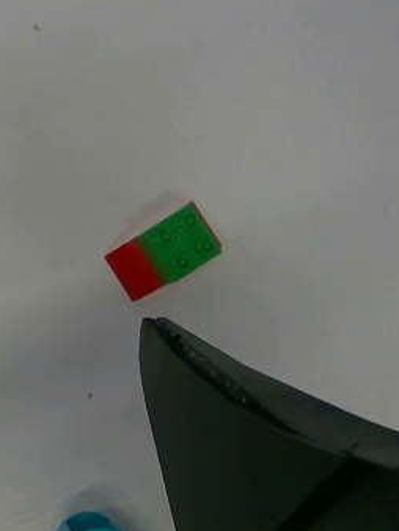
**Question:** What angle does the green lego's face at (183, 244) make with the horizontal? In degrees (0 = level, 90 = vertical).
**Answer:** 2°

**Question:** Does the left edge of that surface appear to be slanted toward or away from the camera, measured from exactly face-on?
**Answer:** toward the camera

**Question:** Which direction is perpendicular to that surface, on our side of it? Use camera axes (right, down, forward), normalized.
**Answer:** [0.35, -0.06, -0.93]

